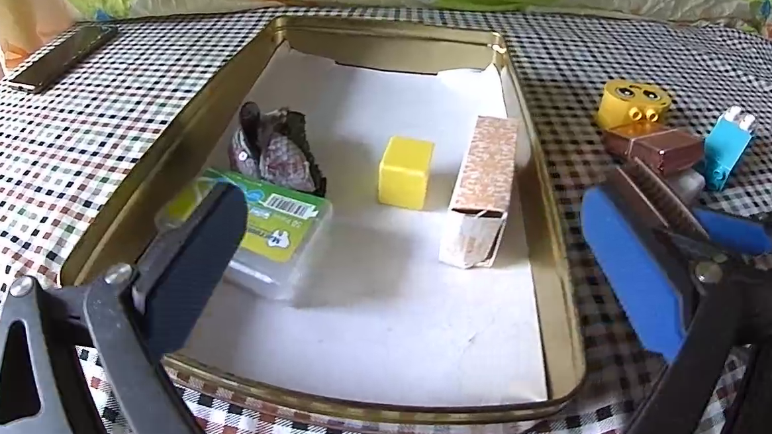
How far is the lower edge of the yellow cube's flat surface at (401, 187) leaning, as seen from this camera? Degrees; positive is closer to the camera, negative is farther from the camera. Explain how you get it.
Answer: Normal (right, down, forward): x=-0.23, y=0.71, z=-0.67
Result: -42
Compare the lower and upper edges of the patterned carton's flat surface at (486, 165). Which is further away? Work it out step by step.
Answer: Normal (right, down, forward): x=-0.05, y=-0.69, z=-0.72
Result: Upper
